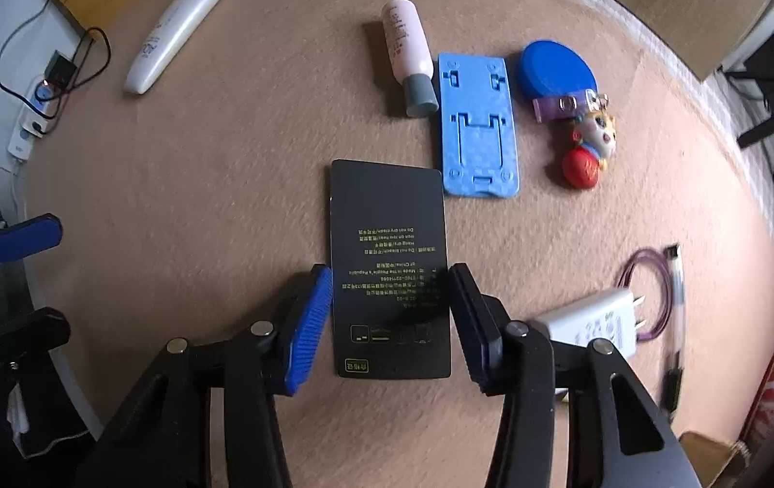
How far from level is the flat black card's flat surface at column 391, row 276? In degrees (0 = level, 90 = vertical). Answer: 1 deg
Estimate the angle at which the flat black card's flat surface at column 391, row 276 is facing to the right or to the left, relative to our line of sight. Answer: left by 2 deg
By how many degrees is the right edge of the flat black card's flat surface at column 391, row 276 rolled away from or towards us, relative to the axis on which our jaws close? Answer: towards by 3 deg
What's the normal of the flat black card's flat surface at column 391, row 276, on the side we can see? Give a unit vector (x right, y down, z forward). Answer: x=-0.05, y=-0.07, z=-1.00
